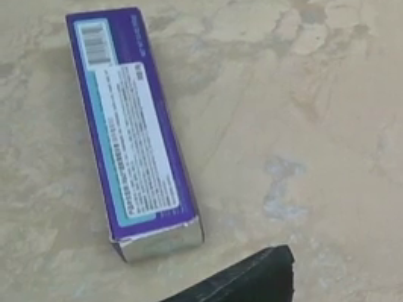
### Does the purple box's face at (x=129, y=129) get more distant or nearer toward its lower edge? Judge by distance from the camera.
nearer

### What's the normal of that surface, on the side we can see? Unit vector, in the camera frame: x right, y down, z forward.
x=-0.05, y=-0.51, z=-0.86

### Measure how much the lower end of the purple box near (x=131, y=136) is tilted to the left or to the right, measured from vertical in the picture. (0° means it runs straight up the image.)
13° right

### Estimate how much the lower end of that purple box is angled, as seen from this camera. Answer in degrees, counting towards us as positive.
34

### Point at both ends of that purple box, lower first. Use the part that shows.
(x=160, y=255) and (x=102, y=10)

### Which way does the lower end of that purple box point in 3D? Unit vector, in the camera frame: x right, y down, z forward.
x=0.21, y=0.83, z=-0.51

